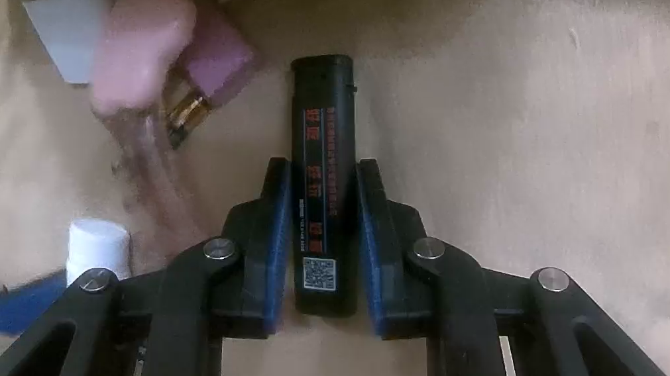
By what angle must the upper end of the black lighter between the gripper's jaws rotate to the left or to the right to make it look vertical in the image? Turn it 1 deg right
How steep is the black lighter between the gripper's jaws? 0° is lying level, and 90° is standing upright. 4 deg
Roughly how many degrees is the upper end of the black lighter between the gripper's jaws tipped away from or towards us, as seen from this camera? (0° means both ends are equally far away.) 3 deg towards
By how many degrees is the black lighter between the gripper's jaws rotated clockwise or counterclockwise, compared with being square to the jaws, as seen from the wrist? 2 deg CCW
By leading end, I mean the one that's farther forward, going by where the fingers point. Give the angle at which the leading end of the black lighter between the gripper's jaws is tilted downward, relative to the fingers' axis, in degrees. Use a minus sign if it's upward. -62
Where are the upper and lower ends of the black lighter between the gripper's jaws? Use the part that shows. (319, 54) and (326, 315)
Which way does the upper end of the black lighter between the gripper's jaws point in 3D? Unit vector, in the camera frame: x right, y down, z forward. [-0.03, -1.00, -0.06]
